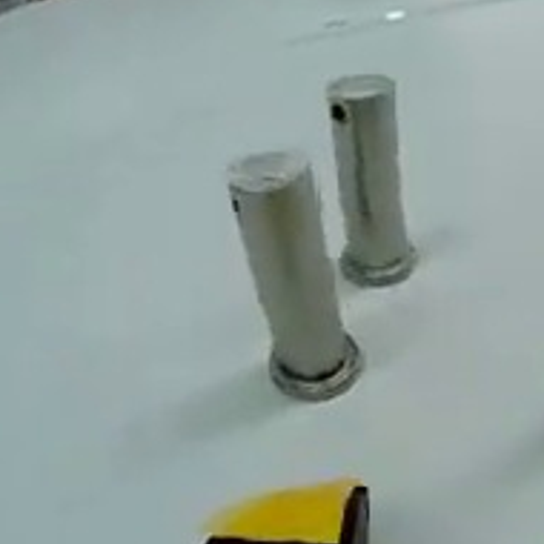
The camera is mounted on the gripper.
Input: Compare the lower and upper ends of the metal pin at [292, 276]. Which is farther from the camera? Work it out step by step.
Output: Ends: upper [268, 151]; lower [321, 400]
Axis, lower to upper (right, down, forward): (-0.18, -0.78, -0.60)
Result: Lower.
